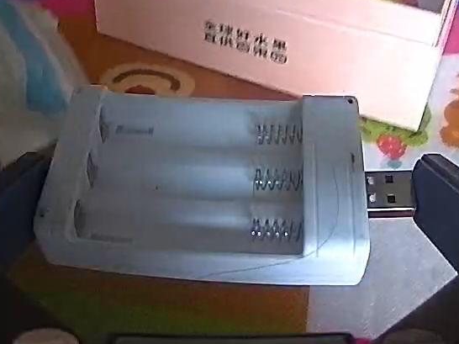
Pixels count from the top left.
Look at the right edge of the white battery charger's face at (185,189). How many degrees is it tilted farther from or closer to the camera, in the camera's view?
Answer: Closer to the camera by 4 degrees.
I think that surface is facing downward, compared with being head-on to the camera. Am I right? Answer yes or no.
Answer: No.
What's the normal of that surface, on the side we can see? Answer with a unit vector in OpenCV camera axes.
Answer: x=0.00, y=-0.50, z=-0.87
